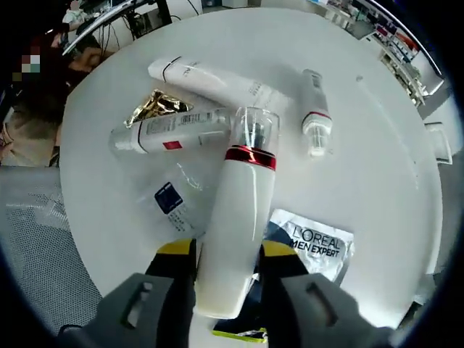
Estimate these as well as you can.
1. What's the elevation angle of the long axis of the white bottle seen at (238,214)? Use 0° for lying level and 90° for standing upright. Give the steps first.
Ends: upper (258,108); lower (213,317)
Axis, lower to upper (right, down, forward): x=0.21, y=-0.95, z=0.25
Up: x=0.01, y=-0.25, z=-0.97
Result: 0°
